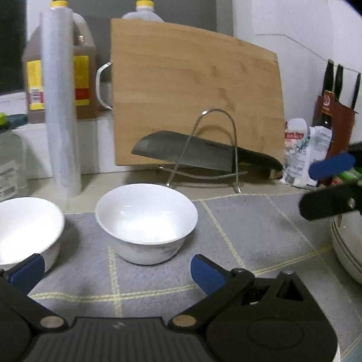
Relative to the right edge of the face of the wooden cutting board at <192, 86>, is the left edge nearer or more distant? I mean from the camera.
Nearer.
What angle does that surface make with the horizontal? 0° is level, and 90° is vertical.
71 degrees.
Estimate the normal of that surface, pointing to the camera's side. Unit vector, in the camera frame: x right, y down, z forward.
(0.38, 0.16, -0.91)
